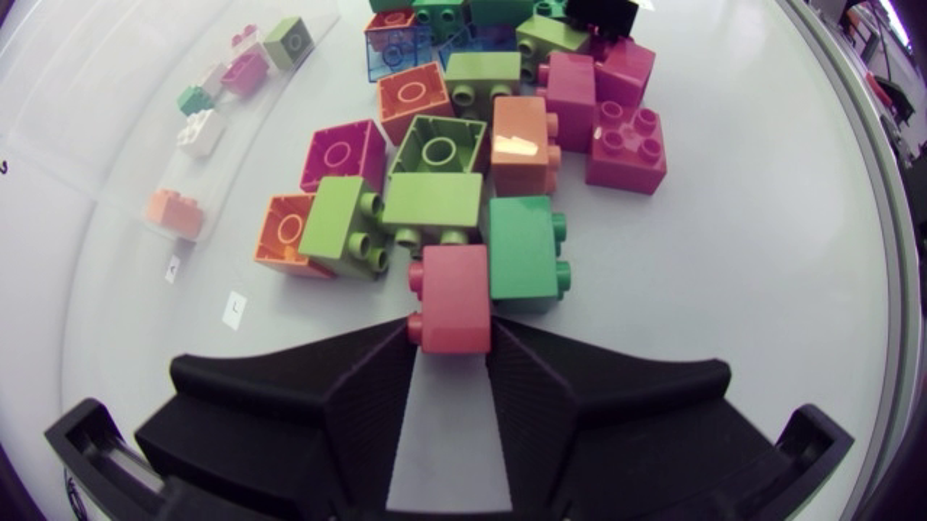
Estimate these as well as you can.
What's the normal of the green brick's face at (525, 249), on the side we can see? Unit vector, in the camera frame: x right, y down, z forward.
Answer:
[-0.17, -0.29, -0.94]
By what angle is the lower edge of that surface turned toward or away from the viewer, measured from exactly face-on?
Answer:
18 degrees toward
